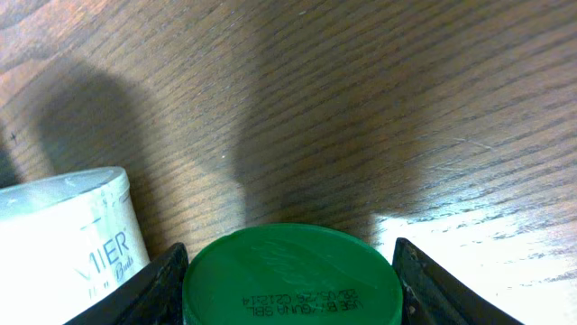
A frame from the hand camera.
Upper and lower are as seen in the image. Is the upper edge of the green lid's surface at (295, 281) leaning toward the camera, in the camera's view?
No

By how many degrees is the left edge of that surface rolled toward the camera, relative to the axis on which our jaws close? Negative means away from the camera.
1

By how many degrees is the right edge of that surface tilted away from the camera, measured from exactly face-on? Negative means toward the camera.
3

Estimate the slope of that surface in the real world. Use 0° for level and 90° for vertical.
63°

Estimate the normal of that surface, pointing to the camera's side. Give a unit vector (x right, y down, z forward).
x=0.03, y=-0.72, z=-0.69

